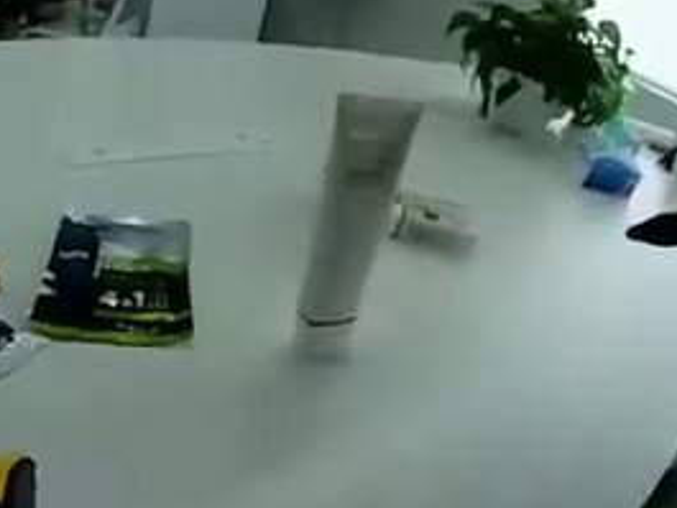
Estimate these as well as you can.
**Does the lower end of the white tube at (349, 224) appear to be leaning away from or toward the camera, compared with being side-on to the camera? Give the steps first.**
Ends: lower (316, 355); upper (383, 94)
Axis, upper to lower (right, down, forward): (-0.21, 0.85, 0.48)
Result: away

